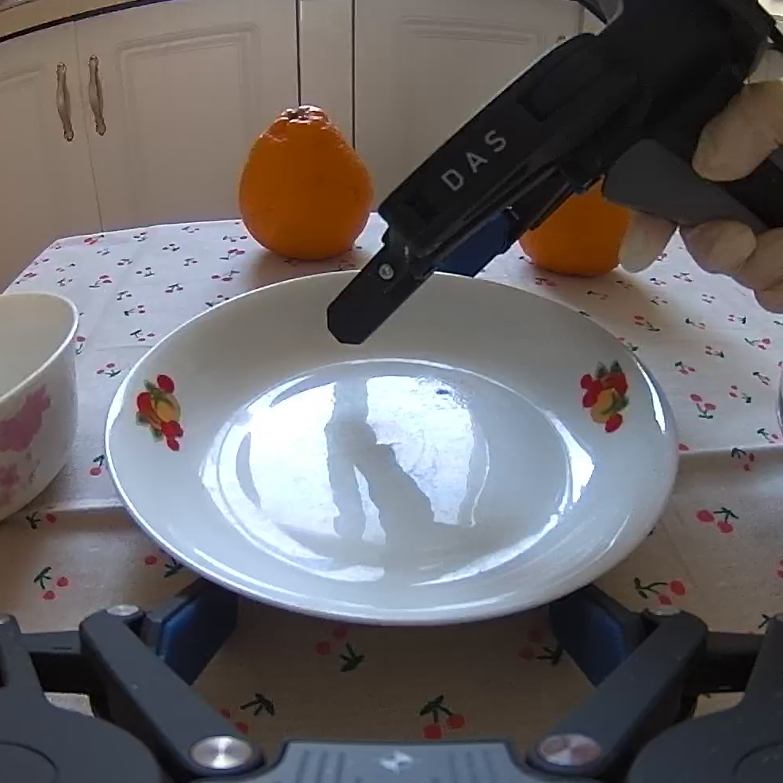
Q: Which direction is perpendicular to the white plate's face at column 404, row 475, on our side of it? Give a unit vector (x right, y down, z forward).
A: (0.00, -0.82, -0.57)
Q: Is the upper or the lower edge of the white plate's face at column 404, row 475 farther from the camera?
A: The upper edge
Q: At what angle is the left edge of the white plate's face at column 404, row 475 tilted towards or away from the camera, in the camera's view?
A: 1 degree towards the camera
